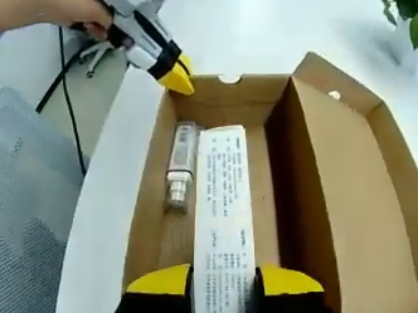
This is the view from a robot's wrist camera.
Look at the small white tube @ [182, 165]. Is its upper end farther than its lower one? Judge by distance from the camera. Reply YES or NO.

YES

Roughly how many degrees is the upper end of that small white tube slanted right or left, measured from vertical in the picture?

Right by 10°

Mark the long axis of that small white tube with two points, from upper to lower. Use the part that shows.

[190, 122] and [175, 209]

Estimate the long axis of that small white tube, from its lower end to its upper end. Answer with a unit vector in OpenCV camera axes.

x=0.09, y=-0.82, z=0.57

